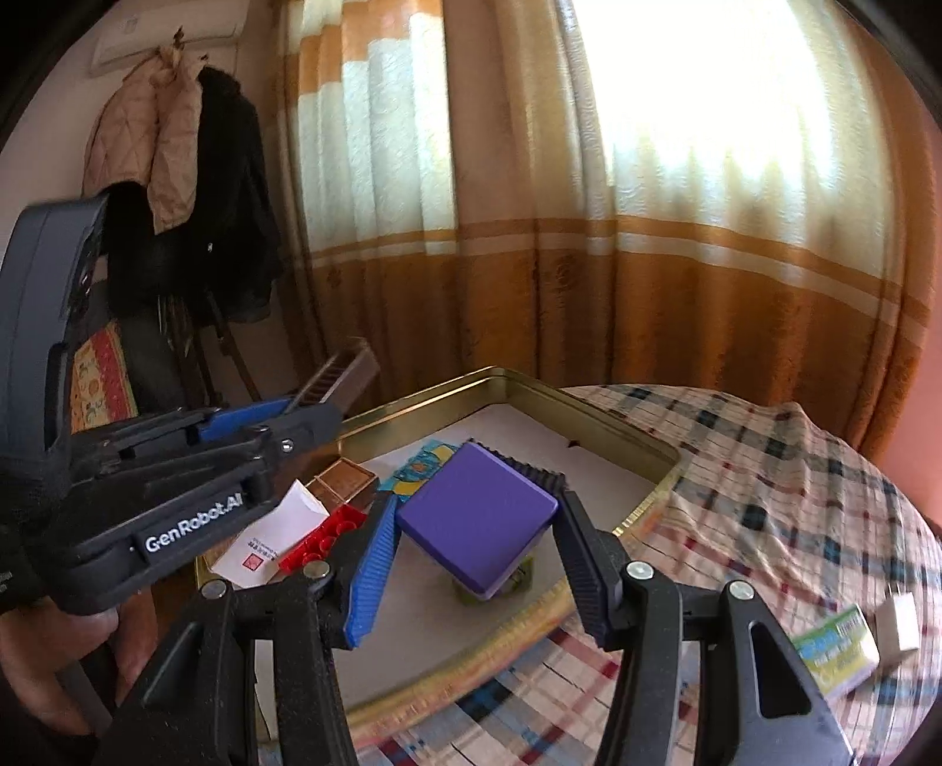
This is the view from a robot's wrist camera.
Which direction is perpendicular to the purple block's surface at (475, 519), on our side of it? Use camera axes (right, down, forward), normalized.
(-0.07, -0.64, -0.77)
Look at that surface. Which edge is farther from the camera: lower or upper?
the upper edge
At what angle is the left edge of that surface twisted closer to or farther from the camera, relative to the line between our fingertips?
farther from the camera by 4°
